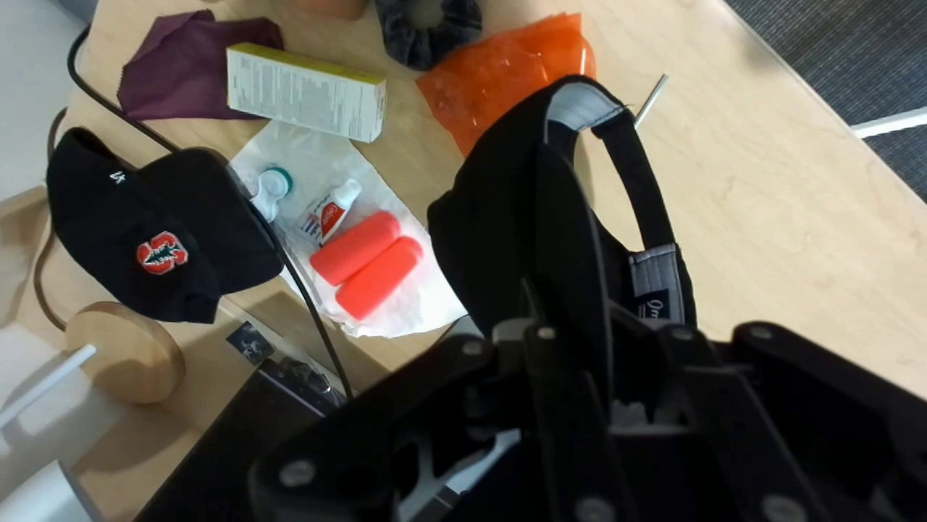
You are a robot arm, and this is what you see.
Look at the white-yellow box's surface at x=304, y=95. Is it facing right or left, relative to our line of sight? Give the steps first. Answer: Normal (right, down, forward): x=-0.17, y=0.51, z=-0.85
Result: left
